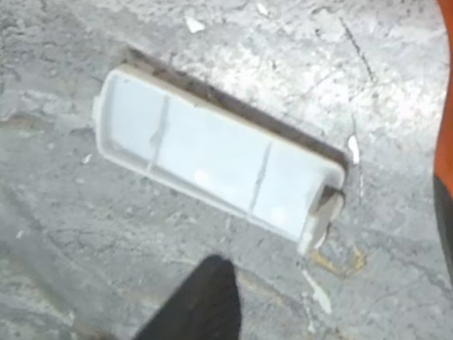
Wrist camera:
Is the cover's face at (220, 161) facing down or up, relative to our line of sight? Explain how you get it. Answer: Normal (right, down, forward): [-0.46, 0.55, -0.70]
Result: down
